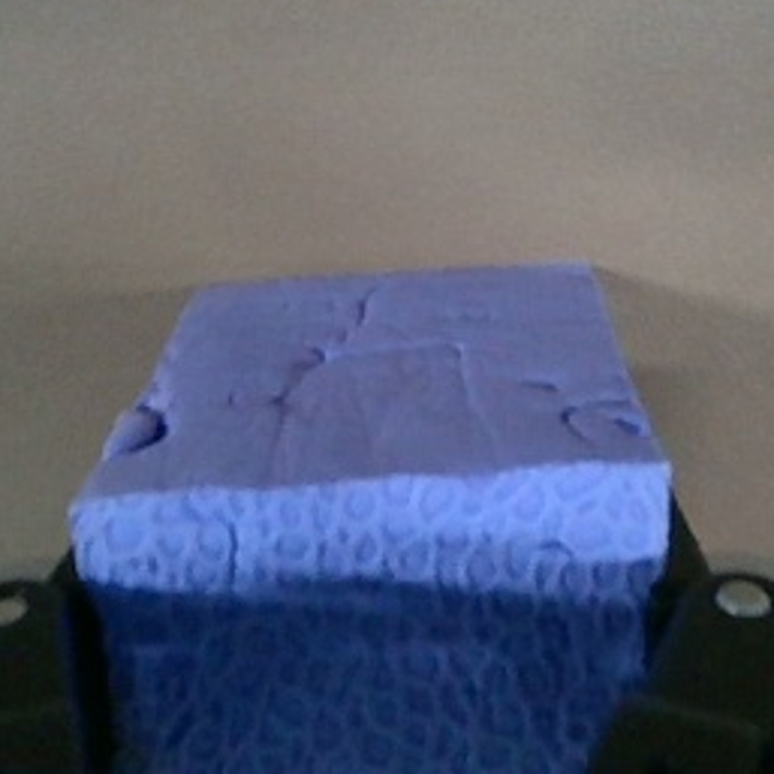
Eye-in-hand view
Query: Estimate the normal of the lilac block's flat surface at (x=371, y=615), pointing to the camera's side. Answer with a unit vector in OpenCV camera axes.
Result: [-0.03, 0.39, -0.92]
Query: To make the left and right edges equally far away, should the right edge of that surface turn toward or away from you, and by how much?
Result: turn it 3° away from me
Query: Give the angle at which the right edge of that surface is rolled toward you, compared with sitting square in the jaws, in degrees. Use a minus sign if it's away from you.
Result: -2
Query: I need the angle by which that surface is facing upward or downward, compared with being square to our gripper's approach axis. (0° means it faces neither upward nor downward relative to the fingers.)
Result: 1° down
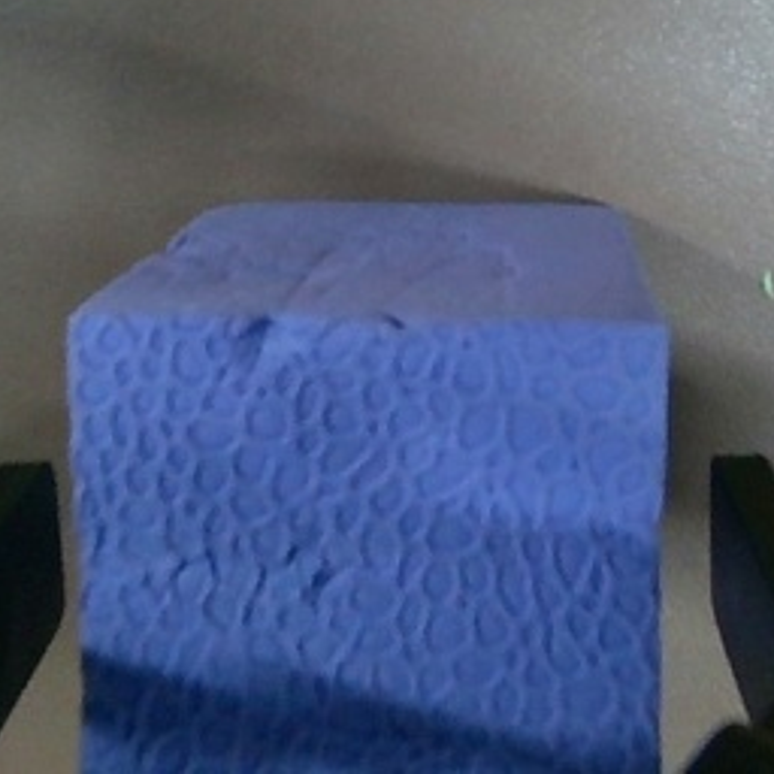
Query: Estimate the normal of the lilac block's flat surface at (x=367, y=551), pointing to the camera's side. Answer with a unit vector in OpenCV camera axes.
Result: [-0.10, 0.32, -0.94]
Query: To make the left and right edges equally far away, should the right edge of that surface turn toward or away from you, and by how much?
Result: turn it 7° away from me
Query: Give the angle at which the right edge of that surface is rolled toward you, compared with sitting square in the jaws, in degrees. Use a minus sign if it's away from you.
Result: 3
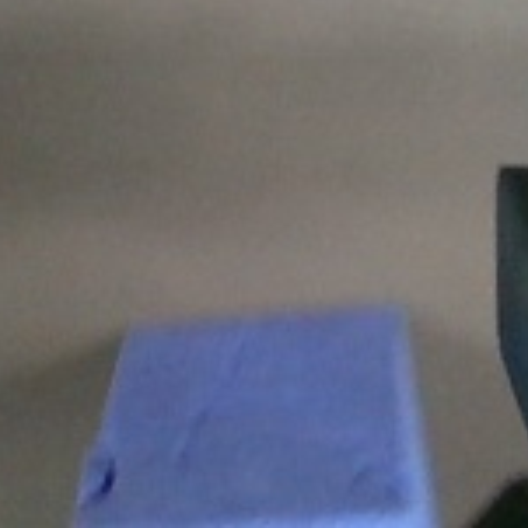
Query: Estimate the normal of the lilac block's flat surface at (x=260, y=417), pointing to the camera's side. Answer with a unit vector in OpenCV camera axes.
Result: [-0.07, -0.90, -0.44]
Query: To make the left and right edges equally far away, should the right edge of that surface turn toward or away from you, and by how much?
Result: turn it 8° away from me
